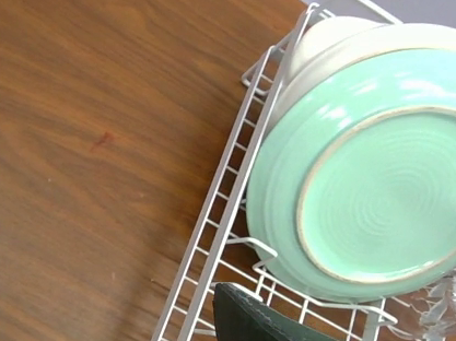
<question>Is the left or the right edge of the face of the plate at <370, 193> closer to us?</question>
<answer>the left edge</answer>
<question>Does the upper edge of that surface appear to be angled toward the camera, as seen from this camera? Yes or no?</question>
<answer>yes</answer>
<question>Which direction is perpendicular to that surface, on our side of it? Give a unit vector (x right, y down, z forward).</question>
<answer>x=0.20, y=0.31, z=-0.93</answer>
